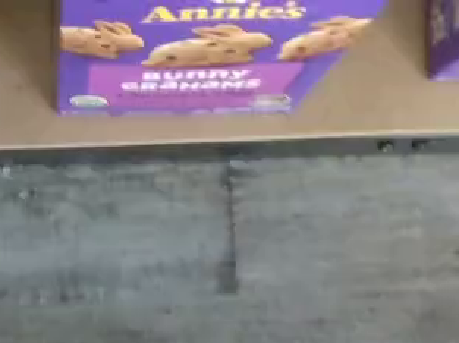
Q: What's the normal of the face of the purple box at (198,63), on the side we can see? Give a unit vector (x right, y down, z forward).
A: (0.04, 0.97, -0.24)
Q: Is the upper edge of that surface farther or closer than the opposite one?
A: closer
